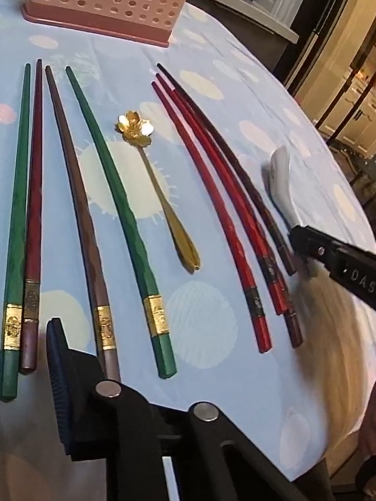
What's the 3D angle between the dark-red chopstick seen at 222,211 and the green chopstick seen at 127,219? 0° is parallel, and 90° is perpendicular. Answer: 3°
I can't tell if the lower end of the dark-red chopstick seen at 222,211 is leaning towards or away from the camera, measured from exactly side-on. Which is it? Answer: Towards the camera
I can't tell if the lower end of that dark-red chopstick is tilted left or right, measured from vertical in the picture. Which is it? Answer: Right
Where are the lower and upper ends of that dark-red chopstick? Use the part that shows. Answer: 265,351 and 152,82
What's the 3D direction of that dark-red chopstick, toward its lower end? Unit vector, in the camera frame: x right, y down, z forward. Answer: x=0.30, y=0.88, z=-0.38
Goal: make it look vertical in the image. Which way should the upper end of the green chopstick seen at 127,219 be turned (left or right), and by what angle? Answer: Turn it right by 18°
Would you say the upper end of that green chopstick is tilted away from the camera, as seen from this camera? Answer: Yes
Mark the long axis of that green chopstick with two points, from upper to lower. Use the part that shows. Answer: 66,67 and 169,377
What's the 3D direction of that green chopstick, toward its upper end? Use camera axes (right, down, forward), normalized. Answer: x=-0.34, y=-0.88, z=0.34
